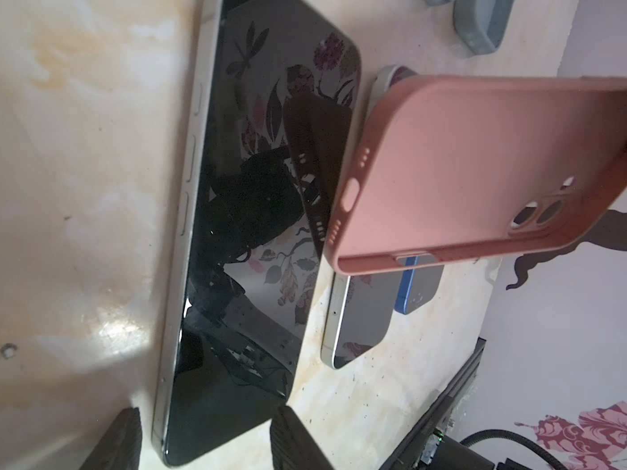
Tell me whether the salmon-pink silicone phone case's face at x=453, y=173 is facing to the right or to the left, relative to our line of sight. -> Right.
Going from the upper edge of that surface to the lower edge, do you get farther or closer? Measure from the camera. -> Farther.
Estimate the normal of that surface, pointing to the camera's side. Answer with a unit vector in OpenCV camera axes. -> [0.48, 0.59, -0.64]
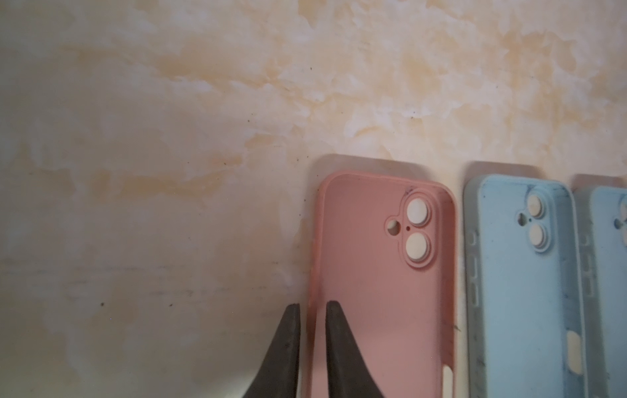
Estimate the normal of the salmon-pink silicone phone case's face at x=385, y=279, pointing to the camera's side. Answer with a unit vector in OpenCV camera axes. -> [0.28, -0.13, -0.95]
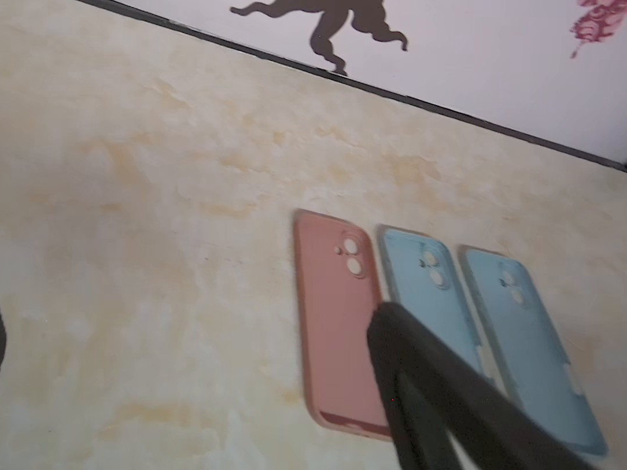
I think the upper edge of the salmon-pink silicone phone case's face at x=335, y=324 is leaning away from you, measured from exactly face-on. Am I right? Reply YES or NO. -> YES
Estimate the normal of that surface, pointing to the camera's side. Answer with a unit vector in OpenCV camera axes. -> [0.52, -0.41, -0.74]
